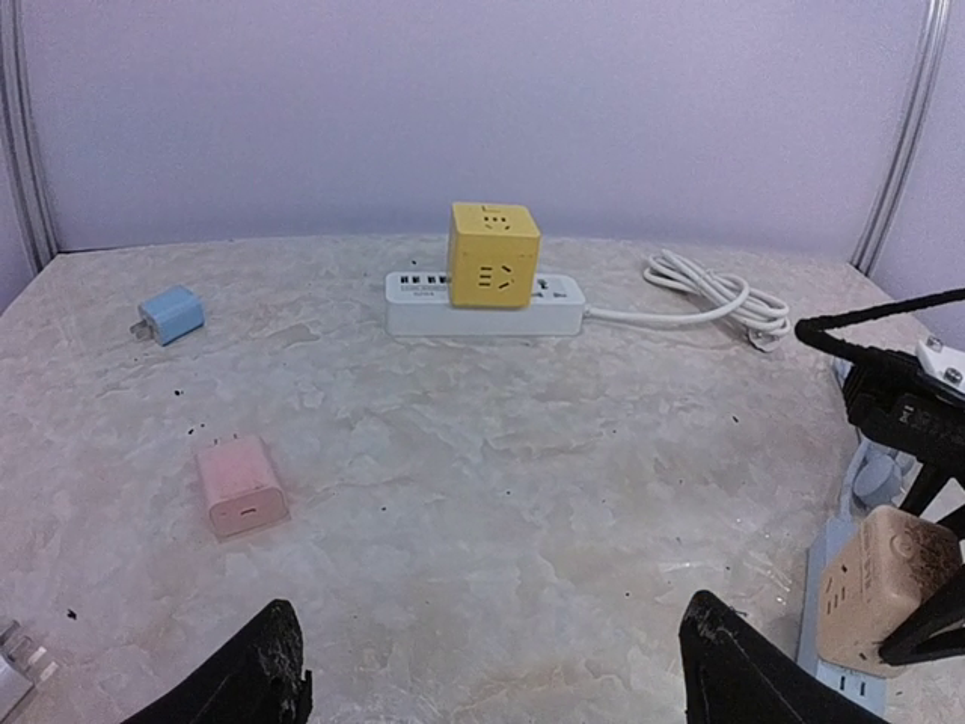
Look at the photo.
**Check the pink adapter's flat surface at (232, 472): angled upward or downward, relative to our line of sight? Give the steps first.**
Normal (right, down, forward): [0.11, -0.80, -0.59]
Result: up

